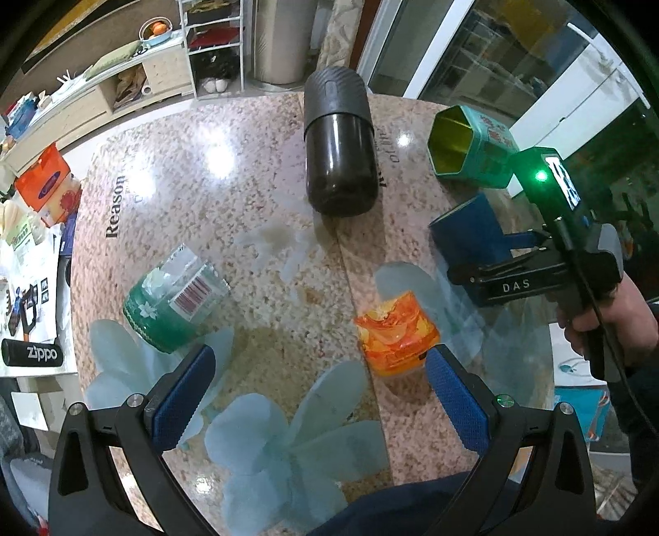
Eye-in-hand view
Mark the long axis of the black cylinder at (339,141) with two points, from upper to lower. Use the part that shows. (331,66) and (345,217)
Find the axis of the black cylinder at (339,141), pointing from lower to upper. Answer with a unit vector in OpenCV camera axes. [-0.05, -0.99, 0.12]
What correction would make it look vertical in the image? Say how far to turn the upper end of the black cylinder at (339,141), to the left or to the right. Turn it to the right by 5 degrees
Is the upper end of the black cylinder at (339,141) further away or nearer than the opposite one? Further away
